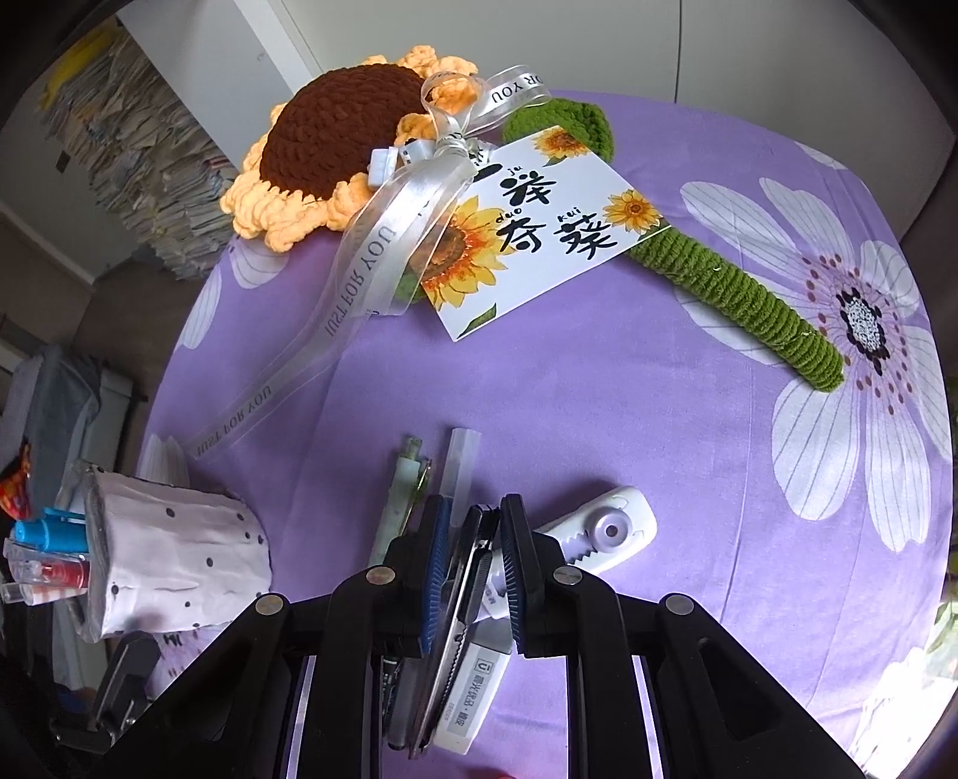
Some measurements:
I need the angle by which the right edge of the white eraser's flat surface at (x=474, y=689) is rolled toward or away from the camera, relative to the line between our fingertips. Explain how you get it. Normal (right, down, forward): [-0.20, -0.37, -0.91]
Line between the fingertips: [1.00, 0.00, 0.01]
Result: 12° toward the camera.
